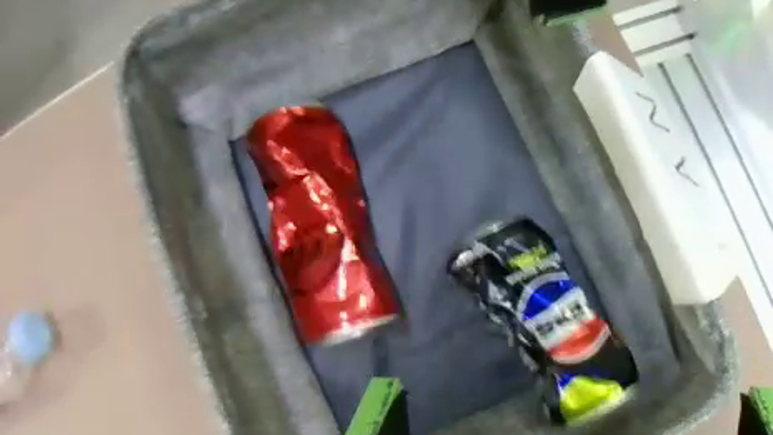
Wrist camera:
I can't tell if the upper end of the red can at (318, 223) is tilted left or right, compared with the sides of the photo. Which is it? left
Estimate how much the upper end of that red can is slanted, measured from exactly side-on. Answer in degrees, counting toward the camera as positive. -19
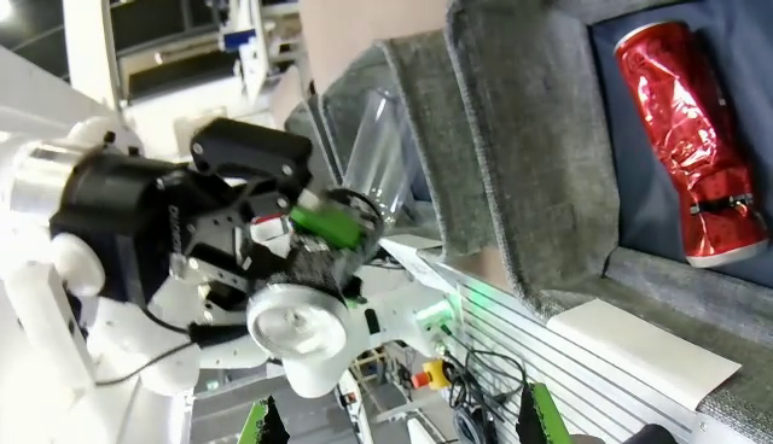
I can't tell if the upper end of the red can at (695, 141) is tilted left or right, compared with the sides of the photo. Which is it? left
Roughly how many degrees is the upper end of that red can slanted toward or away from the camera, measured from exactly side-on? away by 4 degrees
